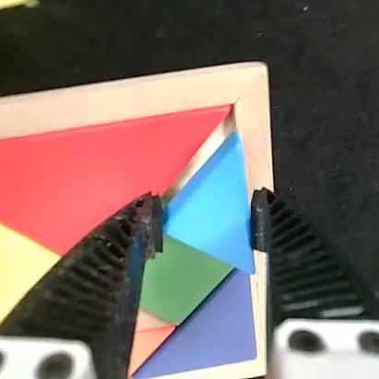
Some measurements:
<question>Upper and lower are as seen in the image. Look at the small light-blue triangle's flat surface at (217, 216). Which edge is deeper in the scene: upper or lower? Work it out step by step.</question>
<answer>Normal (right, down, forward): (0.02, 0.34, -0.94)
Result: the lower edge</answer>
